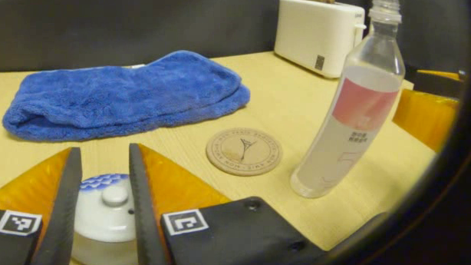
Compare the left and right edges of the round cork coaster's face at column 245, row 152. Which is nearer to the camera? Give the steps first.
Normal (right, down, forward): [0.19, -0.76, -0.62]
Result: The left edge
